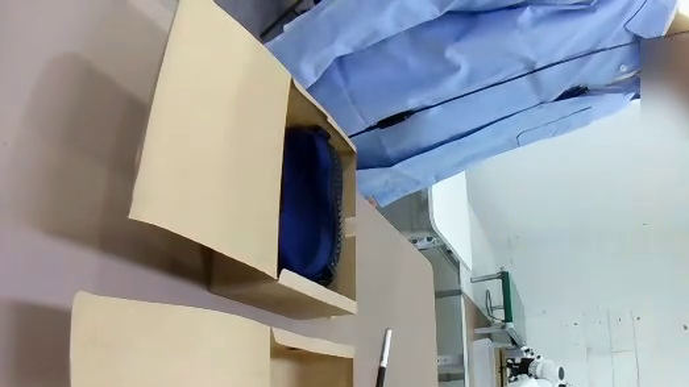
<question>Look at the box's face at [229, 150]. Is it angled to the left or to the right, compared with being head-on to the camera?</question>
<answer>right</answer>
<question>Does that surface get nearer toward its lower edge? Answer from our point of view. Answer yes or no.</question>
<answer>yes</answer>
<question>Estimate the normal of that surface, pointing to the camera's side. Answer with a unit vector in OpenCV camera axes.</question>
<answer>[0.93, -0.15, -0.33]</answer>
